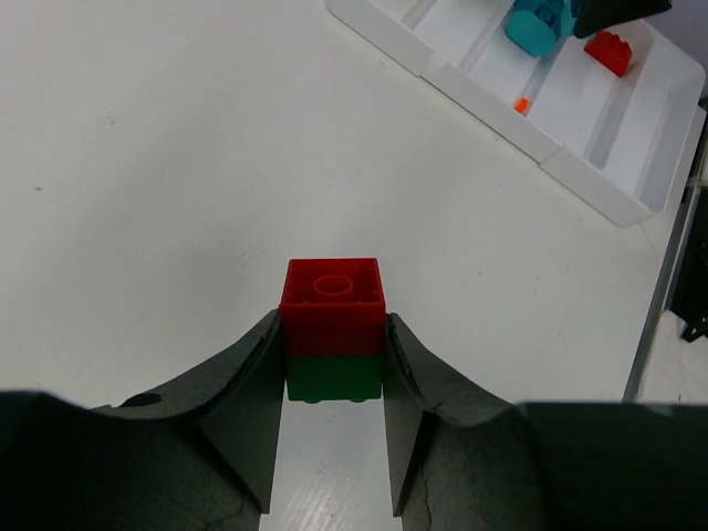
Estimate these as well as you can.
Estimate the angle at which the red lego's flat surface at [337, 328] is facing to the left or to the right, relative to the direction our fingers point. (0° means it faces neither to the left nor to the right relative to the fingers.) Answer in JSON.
{"direction": "right", "degrees": 3}
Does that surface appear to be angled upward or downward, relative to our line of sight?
Down
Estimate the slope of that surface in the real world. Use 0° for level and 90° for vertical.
45°
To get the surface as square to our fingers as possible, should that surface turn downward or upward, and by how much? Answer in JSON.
{"turn": "down", "degrees": 23}
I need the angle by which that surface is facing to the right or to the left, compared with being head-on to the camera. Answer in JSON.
{"direction": "none", "degrees": 0}
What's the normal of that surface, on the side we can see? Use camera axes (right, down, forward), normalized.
x=0.04, y=0.45, z=-0.89
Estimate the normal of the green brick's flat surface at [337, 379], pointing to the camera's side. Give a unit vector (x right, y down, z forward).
x=0.03, y=0.46, z=-0.89
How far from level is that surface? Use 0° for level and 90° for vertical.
46°
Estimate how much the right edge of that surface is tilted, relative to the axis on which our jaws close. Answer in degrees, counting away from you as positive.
2
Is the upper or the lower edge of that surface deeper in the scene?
The lower edge
